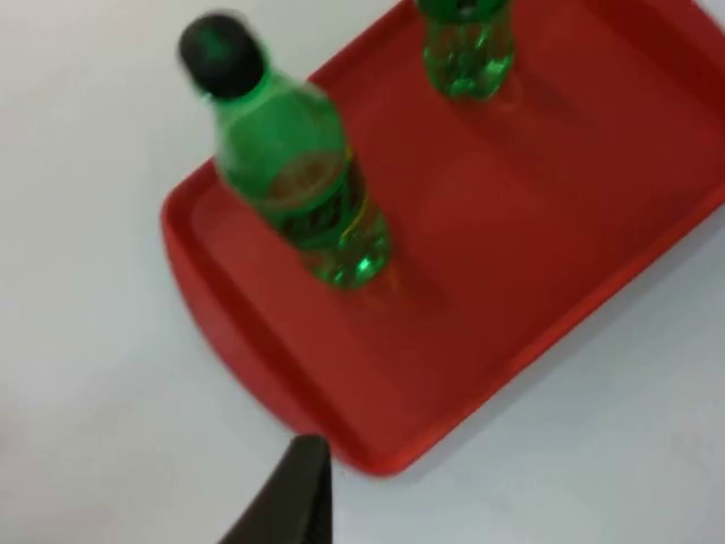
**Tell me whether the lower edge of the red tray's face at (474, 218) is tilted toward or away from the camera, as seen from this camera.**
Toward the camera.

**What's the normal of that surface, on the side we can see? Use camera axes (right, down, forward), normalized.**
x=-0.18, y=-0.28, z=-0.94

